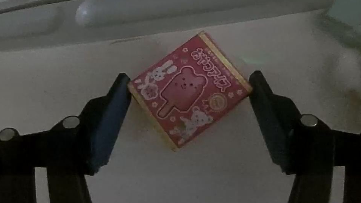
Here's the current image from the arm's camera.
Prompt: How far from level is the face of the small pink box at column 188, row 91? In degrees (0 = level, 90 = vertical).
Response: 1°.

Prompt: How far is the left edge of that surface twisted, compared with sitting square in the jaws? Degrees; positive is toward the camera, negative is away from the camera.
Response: -5

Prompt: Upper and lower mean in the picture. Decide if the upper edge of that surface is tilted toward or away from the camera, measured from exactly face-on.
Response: Away.

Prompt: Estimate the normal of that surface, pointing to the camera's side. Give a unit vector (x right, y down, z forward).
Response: (-0.09, -0.17, -0.98)

